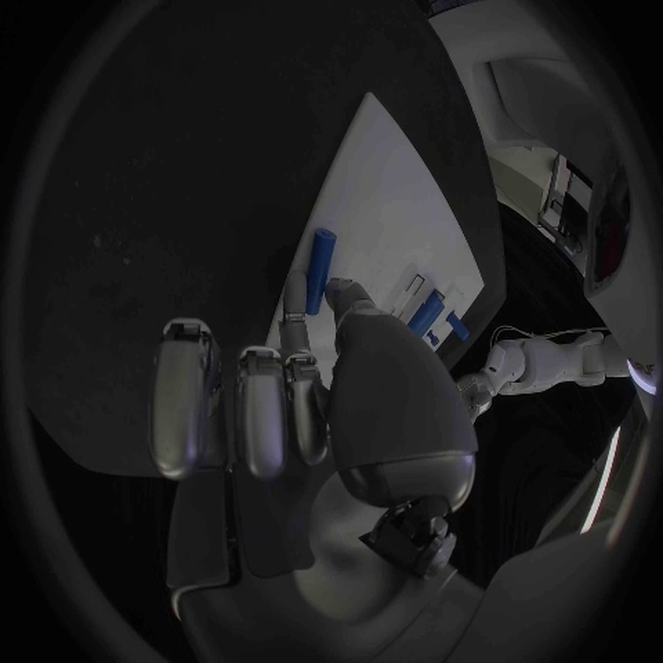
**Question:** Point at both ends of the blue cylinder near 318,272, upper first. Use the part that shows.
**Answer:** 325,229 and 311,314

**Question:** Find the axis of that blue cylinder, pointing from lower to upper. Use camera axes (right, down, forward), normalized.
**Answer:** (0.23, -0.79, -0.57)

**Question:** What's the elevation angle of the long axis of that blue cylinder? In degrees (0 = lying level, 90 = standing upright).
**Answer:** 5°

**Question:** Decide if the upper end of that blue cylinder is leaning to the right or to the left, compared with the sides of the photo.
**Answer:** to the right

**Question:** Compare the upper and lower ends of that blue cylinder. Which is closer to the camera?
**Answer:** the upper end

